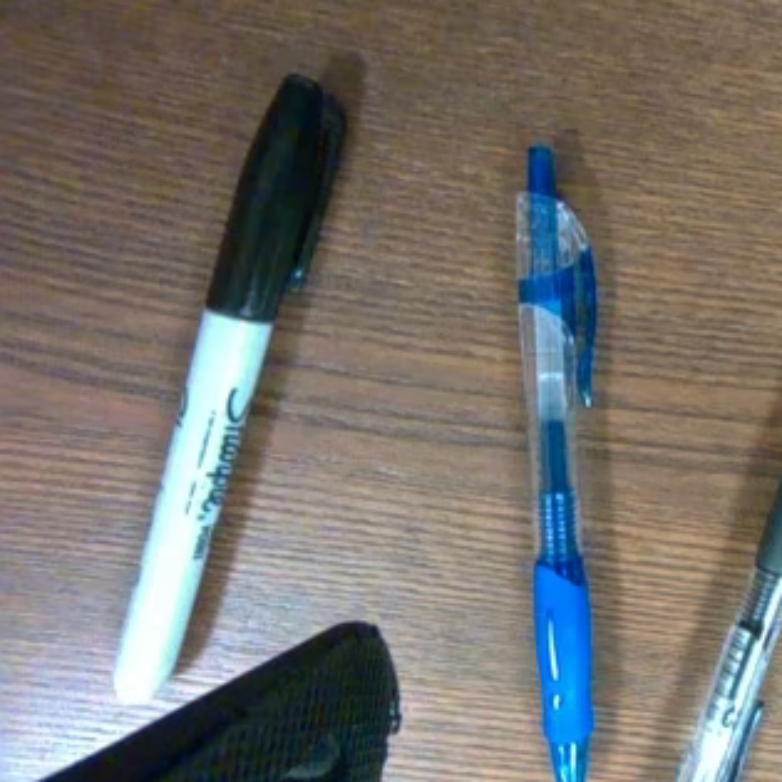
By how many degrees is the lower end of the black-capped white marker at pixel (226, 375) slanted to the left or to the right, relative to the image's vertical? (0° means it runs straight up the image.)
to the left by 17 degrees
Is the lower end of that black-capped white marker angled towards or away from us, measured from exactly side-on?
away from us
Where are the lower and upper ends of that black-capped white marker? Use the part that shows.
(128, 701) and (314, 81)
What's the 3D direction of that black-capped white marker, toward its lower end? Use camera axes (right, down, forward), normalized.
x=-0.26, y=0.94, z=0.20
